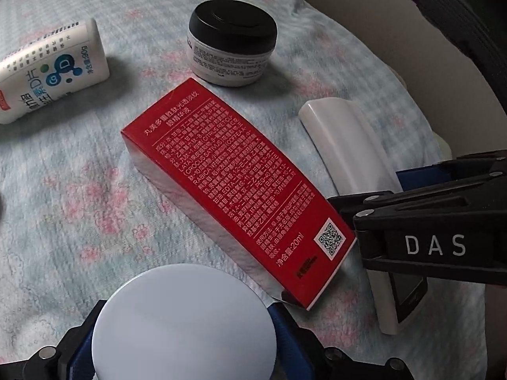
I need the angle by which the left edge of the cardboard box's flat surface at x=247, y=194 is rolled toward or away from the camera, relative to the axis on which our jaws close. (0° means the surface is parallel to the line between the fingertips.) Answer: 5° toward
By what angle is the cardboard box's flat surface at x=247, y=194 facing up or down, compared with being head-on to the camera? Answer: 18° up
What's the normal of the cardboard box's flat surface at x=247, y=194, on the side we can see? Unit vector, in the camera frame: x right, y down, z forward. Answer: [0.34, -0.31, -0.89]
